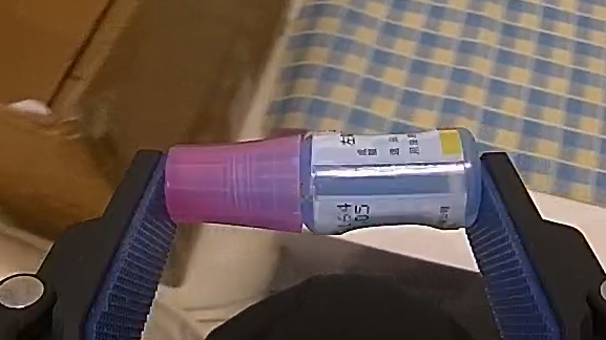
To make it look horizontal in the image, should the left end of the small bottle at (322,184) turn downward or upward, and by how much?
Turn it upward by 1°
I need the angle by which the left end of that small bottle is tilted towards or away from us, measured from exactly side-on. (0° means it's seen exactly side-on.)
Away from us by 7°
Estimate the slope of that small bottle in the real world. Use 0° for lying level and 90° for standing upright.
5°
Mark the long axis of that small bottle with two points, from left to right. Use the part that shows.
(165,182) and (479,178)
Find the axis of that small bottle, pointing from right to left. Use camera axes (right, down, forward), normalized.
(-0.99, 0.01, 0.15)
